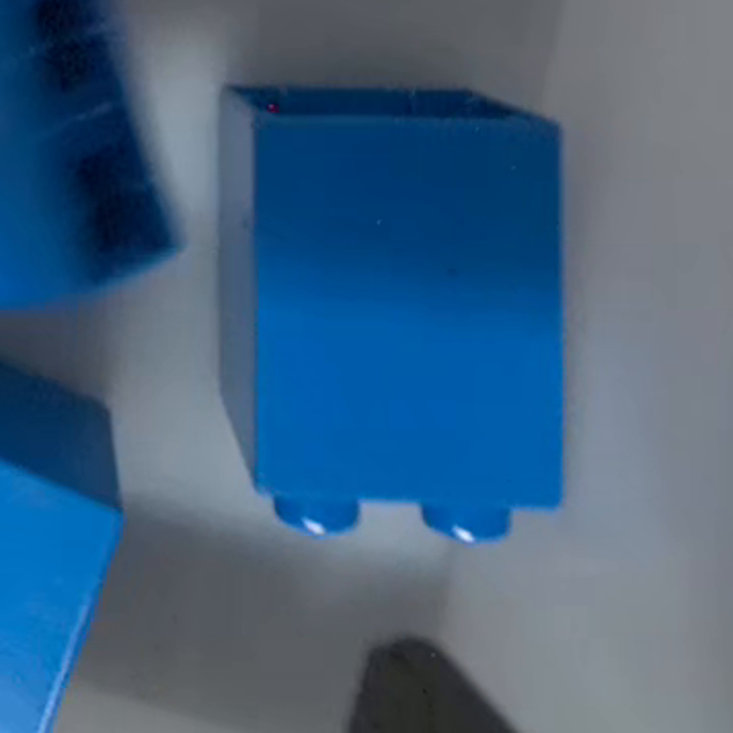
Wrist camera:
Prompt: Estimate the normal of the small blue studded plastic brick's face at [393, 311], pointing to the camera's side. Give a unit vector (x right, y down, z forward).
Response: x=0.18, y=0.27, z=-0.95

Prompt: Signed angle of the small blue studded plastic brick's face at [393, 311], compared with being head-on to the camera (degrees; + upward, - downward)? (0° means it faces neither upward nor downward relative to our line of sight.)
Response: -14

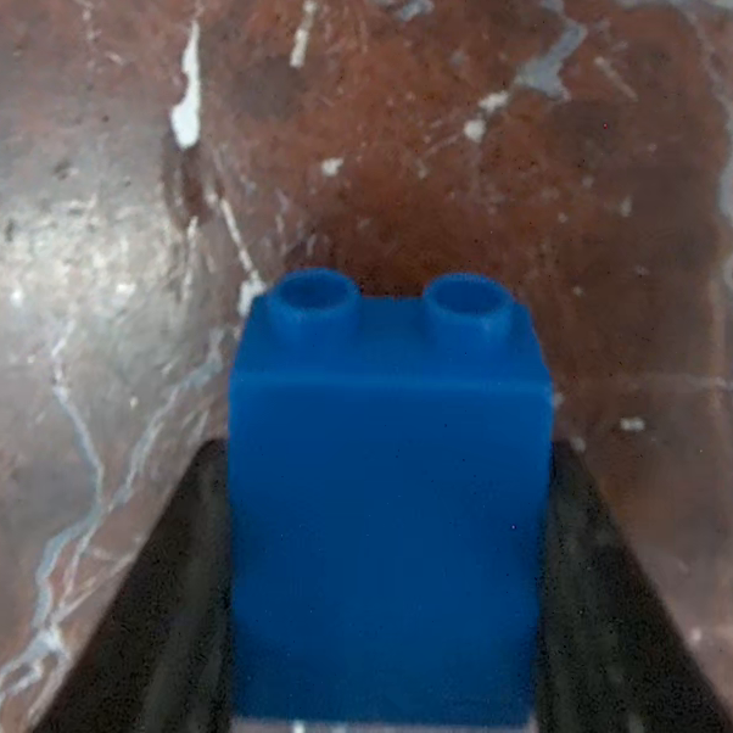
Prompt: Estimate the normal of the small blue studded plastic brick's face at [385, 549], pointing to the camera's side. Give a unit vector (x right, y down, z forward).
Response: x=-0.03, y=0.53, z=-0.85

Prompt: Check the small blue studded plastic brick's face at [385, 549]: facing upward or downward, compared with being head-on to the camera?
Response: Down

